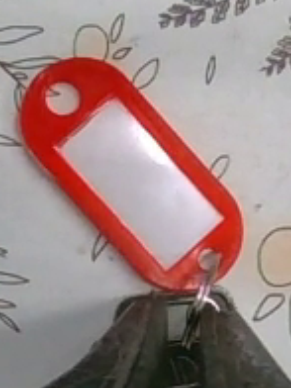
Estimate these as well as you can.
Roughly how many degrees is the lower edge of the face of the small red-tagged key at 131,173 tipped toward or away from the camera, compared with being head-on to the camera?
3° toward the camera
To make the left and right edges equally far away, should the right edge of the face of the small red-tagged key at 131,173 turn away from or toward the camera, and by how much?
Turn it 3° toward the camera
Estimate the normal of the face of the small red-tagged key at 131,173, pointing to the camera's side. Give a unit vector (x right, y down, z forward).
x=0.07, y=-0.02, z=-1.00
